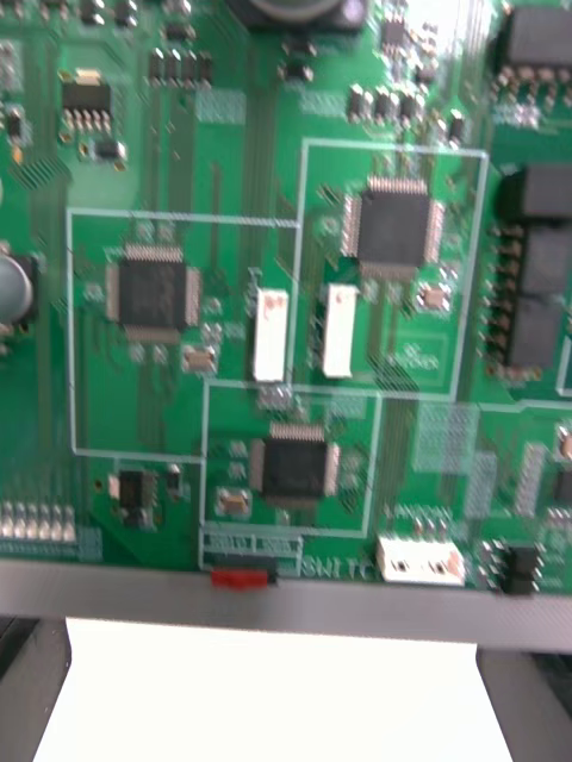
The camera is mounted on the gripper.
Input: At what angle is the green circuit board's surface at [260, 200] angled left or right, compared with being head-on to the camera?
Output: left by 3°
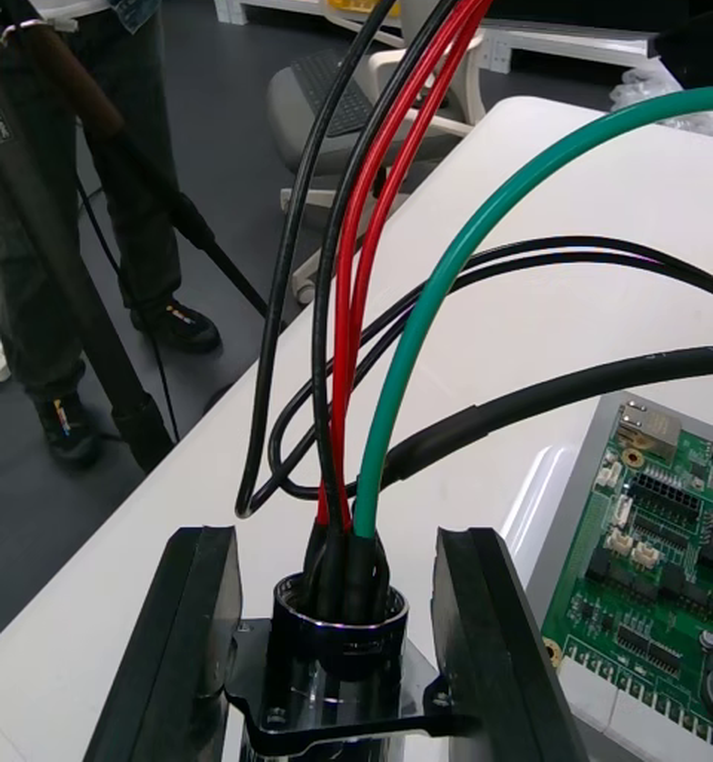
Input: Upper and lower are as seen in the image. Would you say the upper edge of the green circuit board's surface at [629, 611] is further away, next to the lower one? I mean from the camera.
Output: yes
